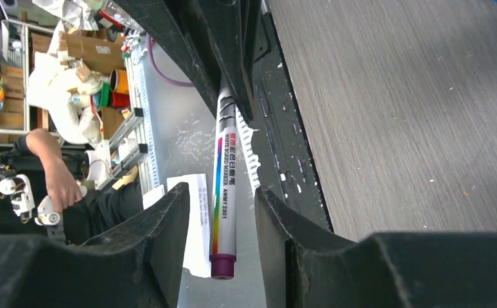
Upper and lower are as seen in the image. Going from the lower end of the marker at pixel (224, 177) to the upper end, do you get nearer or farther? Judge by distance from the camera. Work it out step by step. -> Ends: upper (227, 80); lower (221, 279)
Axis, lower to upper (right, down, forward): [-0.02, -0.87, 0.49]
Result: Farther.
